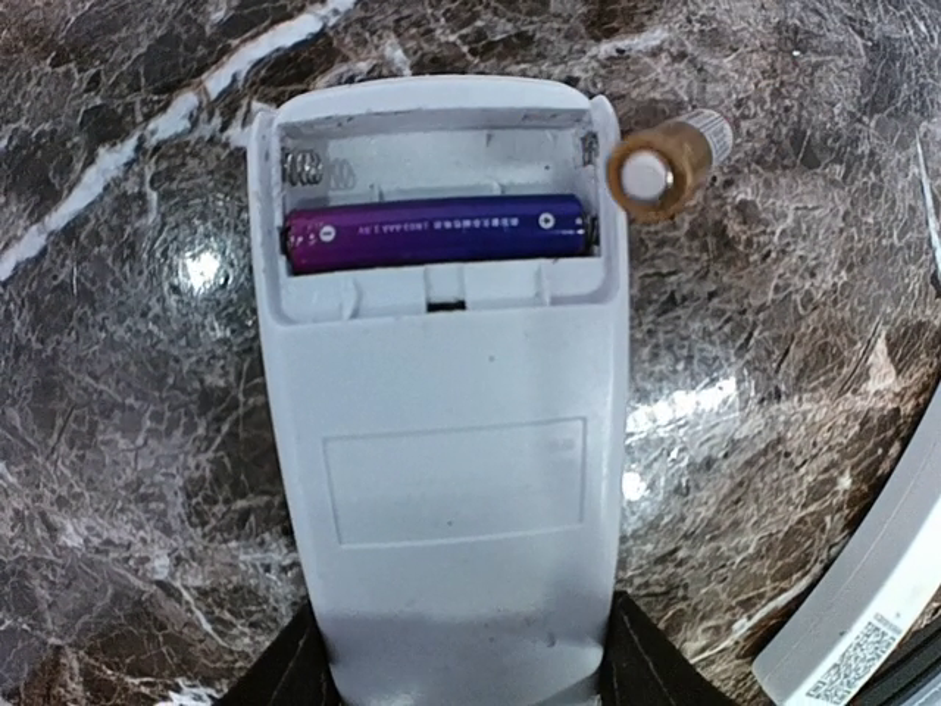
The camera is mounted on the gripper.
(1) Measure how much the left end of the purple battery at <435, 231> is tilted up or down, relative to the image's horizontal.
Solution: down by 4 deg
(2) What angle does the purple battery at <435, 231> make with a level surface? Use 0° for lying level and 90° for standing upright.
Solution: 1 deg
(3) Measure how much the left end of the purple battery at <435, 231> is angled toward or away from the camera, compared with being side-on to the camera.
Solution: toward by 3 deg
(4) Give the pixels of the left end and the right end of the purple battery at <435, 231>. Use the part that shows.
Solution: <285, 246> and <585, 224>
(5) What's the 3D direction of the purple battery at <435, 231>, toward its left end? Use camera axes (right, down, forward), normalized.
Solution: (-0.99, 0.09, -0.10)
